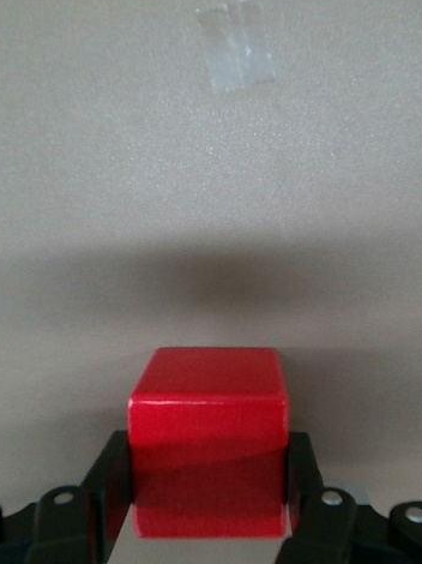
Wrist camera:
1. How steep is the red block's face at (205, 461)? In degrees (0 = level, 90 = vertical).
1 degree
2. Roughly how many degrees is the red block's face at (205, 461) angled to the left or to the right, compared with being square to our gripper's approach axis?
0 degrees
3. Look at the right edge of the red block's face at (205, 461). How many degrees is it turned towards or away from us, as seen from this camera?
5 degrees towards us
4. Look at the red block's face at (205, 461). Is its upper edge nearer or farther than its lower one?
Nearer
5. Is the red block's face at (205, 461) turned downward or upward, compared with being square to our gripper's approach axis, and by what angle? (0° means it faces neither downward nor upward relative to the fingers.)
6 degrees downward
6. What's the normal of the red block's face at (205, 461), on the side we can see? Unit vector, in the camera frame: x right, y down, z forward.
x=-0.06, y=0.19, z=-0.98
